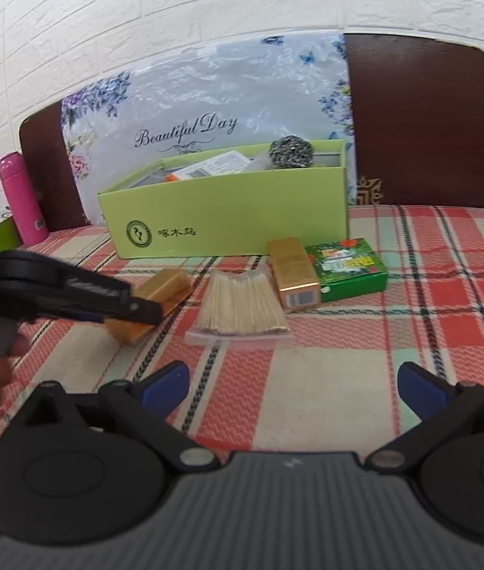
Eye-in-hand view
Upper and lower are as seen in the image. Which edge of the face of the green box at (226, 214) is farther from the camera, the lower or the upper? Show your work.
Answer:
Normal (right, down, forward): (-0.27, 0.58, -0.77)
Result: The lower edge
